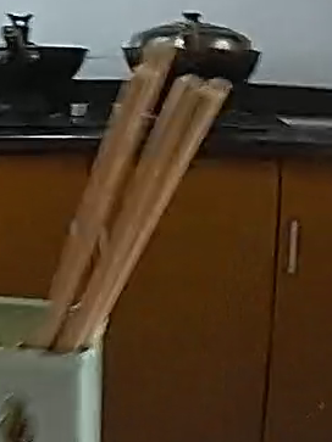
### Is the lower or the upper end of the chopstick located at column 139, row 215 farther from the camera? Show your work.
Ends: upper column 206, row 73; lower column 74, row 357
Axis, lower to upper (right, down, forward): (0.39, -0.79, -0.48)
Result: lower

